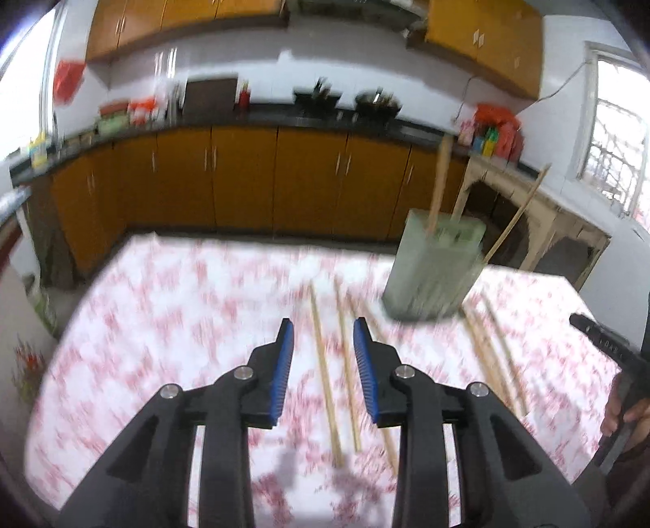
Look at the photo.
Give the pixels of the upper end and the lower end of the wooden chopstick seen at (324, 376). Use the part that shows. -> (310, 282) and (340, 467)
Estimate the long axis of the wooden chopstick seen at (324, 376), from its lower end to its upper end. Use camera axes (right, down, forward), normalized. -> [-0.14, -0.62, 0.77]
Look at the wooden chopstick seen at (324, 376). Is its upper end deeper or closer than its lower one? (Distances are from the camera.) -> deeper
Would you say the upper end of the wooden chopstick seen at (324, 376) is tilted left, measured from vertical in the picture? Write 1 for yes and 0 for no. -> 1
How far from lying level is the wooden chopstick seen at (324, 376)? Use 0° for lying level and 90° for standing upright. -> 1 degree
